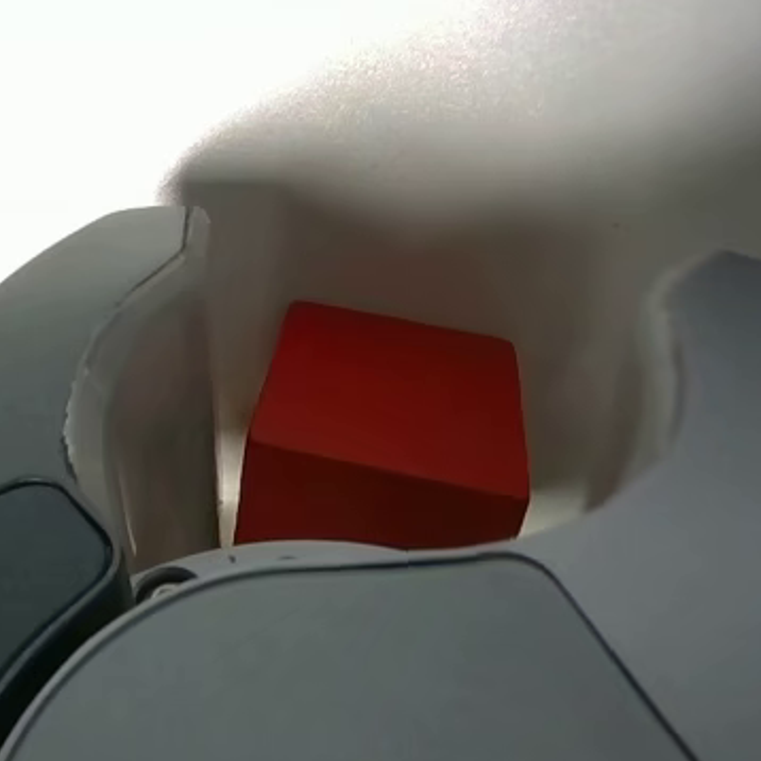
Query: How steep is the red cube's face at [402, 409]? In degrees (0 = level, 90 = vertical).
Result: 88 deg
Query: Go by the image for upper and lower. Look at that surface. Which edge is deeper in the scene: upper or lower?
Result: the upper edge
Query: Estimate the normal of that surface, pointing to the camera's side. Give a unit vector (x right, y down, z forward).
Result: [0.15, -0.77, -0.62]
